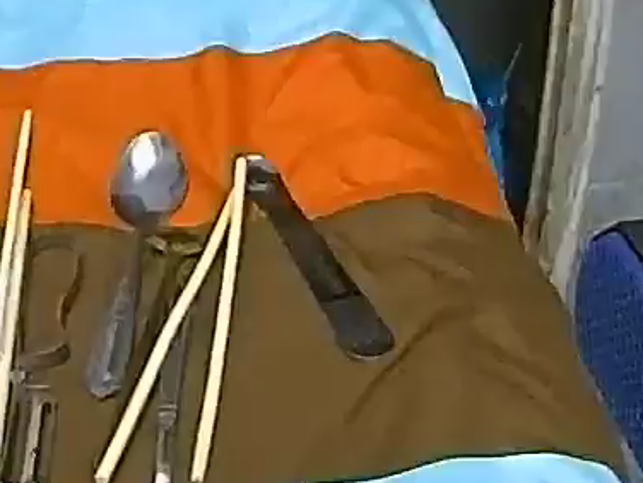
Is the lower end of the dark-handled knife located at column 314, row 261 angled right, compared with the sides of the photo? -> yes
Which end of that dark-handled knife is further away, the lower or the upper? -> the upper end
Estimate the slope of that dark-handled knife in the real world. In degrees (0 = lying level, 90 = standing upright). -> 4 degrees
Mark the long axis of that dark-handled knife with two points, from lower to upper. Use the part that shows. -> column 381, row 362 and column 246, row 159
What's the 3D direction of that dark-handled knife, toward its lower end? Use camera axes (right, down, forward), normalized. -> [0.37, 0.53, -0.76]
